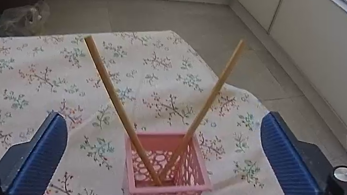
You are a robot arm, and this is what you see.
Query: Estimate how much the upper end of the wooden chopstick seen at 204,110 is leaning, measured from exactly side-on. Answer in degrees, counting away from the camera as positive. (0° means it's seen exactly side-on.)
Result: -4
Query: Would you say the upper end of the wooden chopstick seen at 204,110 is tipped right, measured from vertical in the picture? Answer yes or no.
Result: Yes.
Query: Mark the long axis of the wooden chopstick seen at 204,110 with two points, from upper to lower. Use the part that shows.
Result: 244,40 and 161,177
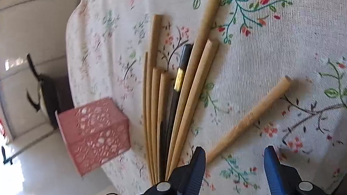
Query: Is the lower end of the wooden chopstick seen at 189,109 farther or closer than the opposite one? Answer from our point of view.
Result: Farther.
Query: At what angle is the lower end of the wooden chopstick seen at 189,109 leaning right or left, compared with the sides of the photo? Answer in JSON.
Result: {"direction": "left", "degrees": 18}
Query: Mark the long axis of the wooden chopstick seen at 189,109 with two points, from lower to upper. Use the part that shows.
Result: 170,179 and 214,40
